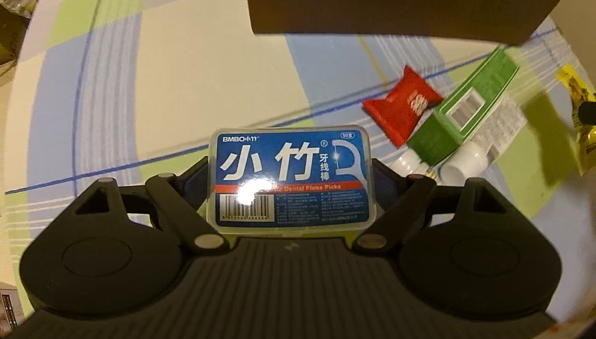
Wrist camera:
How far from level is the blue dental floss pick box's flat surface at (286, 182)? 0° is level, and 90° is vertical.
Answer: 2°.
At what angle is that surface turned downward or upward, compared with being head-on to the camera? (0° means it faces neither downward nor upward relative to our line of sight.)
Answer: Up by 9°.
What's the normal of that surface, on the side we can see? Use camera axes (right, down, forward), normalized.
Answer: (0.02, -0.20, -0.98)
